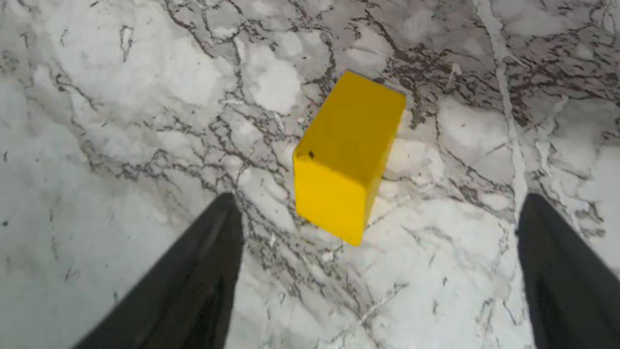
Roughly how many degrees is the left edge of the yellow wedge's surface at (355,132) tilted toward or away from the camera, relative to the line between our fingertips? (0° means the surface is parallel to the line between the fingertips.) 3° toward
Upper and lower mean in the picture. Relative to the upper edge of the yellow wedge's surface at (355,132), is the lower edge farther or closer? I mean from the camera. Closer
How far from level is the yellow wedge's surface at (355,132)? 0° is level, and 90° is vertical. 44°
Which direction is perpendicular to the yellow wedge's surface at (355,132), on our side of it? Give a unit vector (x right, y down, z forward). [-0.06, -0.49, -0.87]
